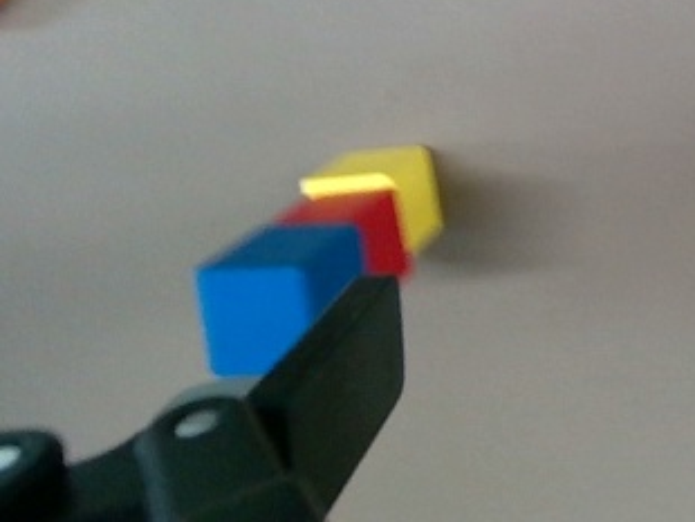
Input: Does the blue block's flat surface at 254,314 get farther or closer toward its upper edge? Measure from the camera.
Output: closer
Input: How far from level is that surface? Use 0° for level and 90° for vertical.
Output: 7 degrees
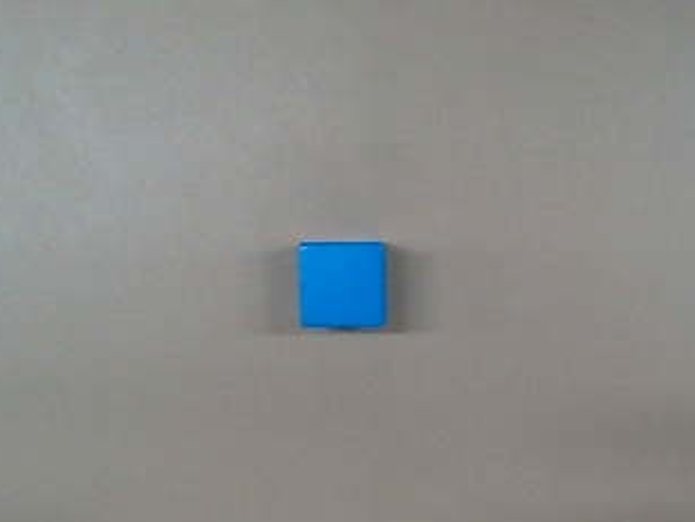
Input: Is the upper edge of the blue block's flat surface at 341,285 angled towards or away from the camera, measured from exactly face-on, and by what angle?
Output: 2 degrees towards the camera
